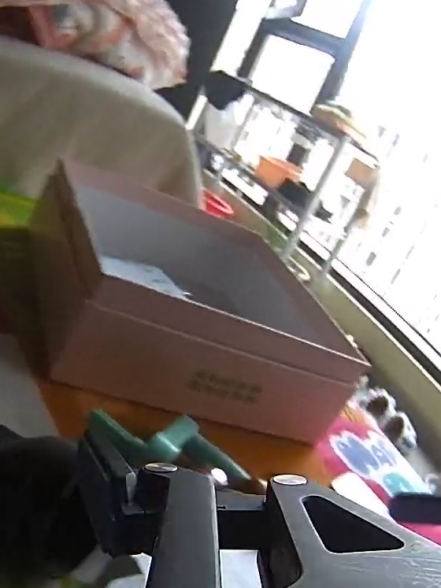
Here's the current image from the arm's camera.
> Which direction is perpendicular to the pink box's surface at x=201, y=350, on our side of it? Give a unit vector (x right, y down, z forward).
(0.36, 0.46, -0.82)
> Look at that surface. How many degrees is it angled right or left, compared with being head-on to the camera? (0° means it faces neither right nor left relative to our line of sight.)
22° right
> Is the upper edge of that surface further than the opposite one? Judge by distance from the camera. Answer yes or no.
no
